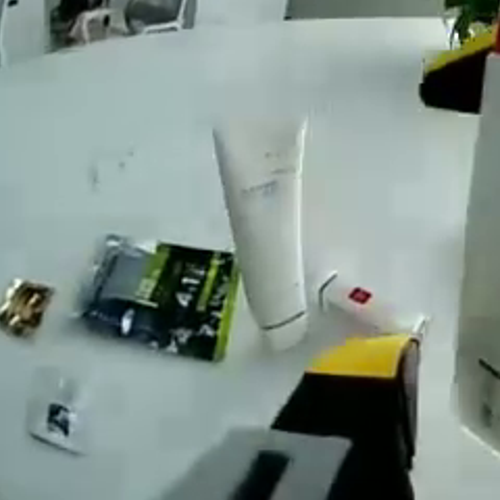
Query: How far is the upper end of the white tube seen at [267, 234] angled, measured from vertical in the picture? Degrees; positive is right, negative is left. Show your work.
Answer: Ends: upper [260, 118]; lower [286, 348]
Result: -6
